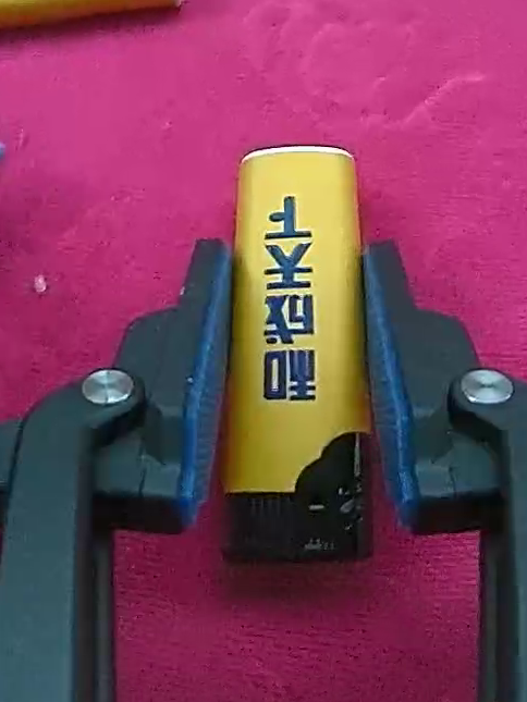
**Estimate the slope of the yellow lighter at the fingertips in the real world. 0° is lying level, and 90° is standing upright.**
4°

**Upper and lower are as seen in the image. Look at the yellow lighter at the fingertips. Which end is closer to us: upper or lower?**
The lower end

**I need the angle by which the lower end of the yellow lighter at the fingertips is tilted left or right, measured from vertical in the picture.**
Left by 2°

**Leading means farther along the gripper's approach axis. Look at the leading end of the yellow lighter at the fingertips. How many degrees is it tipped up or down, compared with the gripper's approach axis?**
Up by 39°

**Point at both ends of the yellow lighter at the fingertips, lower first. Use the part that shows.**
(291,561) and (302,146)

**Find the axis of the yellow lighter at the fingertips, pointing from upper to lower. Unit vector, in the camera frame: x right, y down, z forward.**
x=-0.05, y=0.97, z=-0.23

